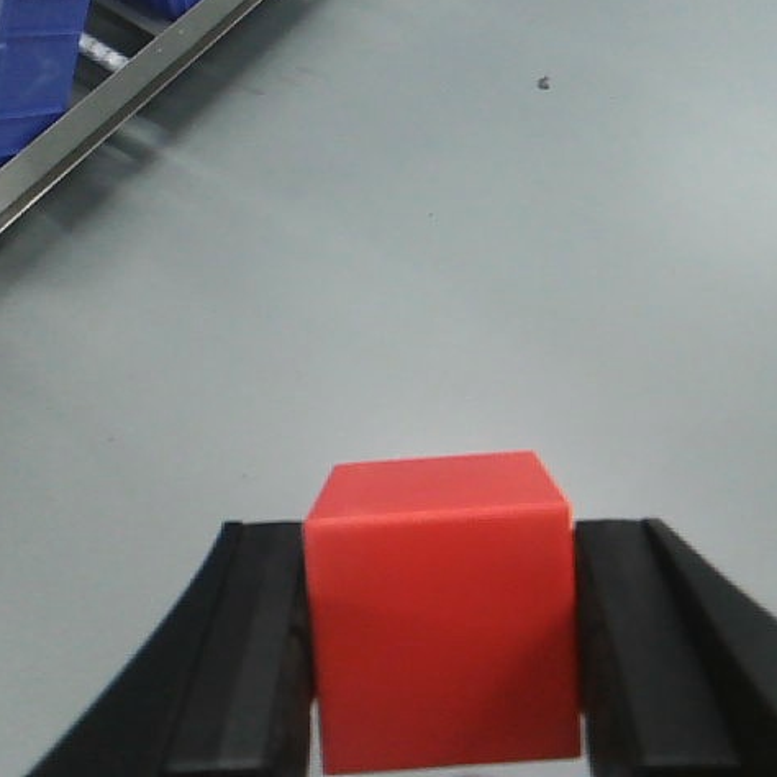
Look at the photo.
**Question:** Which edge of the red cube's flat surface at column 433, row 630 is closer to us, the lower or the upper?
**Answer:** the upper edge

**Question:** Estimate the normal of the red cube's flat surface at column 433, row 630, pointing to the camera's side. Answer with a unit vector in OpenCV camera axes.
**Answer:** [-0.03, 0.27, -0.96]

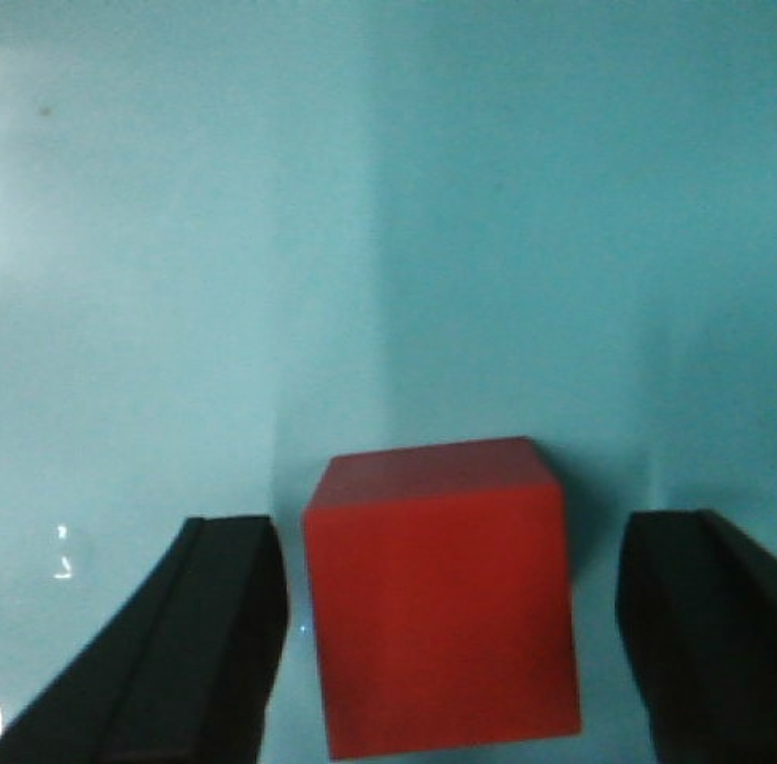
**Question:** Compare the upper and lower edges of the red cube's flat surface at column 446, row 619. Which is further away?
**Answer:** the lower edge

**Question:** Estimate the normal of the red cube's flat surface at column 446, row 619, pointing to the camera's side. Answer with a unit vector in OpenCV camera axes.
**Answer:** [-0.06, 0.08, -1.00]

